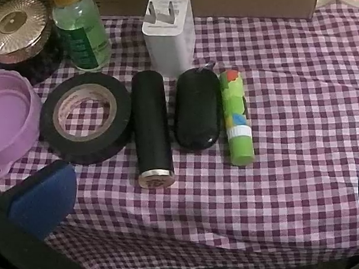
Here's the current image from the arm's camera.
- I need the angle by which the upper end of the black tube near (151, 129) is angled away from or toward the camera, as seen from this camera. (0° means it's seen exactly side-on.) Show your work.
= Ends: upper (145, 70); lower (157, 187)
Axis, lower to upper (right, down, forward): [-0.12, -0.87, 0.47]
Result: 30 degrees away.
